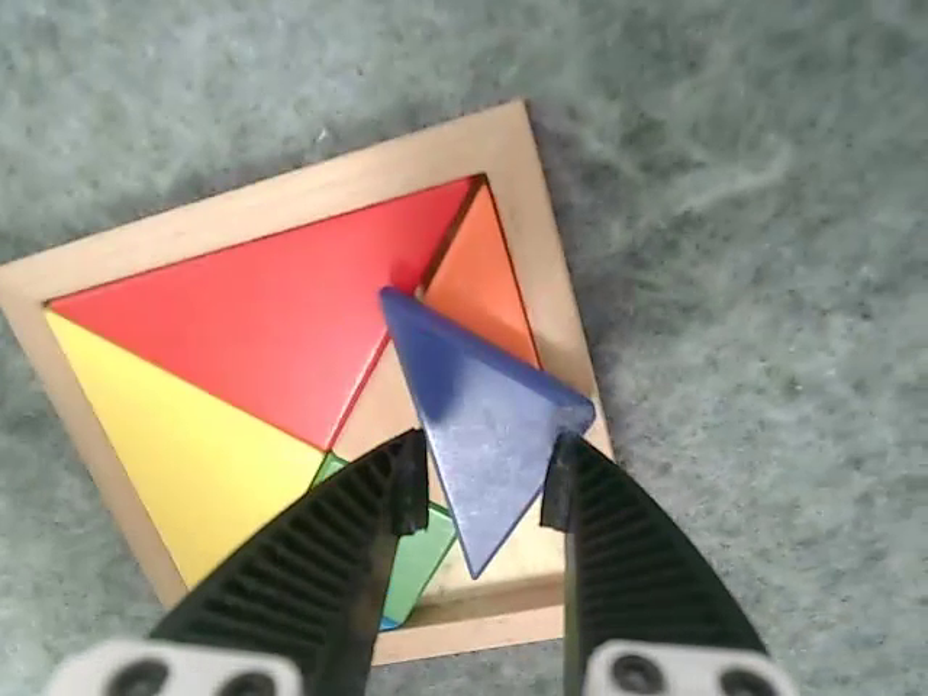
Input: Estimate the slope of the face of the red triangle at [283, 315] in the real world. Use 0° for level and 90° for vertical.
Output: 1 deg
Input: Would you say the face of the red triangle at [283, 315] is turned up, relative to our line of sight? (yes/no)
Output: no
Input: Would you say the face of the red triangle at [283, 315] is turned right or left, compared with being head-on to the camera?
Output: left
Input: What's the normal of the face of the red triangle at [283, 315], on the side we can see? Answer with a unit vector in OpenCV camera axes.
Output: (-0.16, 0.36, -0.92)
